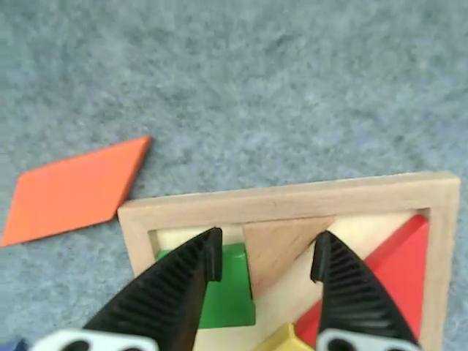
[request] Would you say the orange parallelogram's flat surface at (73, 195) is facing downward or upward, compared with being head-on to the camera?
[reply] down
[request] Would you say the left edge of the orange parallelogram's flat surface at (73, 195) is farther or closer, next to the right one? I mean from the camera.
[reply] farther
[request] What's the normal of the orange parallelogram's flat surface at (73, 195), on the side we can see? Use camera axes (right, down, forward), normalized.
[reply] x=-0.10, y=0.28, z=-0.95
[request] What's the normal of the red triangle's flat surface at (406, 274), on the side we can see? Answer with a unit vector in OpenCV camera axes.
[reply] x=-0.06, y=0.35, z=-0.93
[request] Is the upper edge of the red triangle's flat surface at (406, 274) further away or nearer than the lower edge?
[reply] nearer
